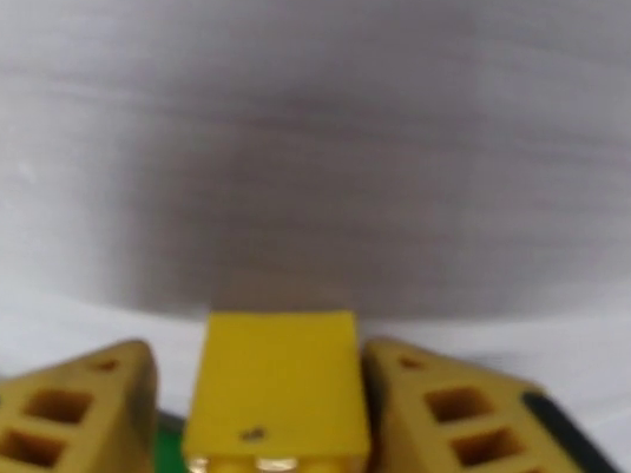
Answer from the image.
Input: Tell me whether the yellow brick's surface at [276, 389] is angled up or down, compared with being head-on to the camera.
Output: up
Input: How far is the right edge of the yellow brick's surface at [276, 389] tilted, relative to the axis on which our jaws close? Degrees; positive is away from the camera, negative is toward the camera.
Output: -1
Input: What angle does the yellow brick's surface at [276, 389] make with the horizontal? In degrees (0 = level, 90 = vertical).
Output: 87 degrees
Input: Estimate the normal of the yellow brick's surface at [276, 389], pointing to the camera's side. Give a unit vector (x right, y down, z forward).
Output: [0.01, -0.87, -0.50]
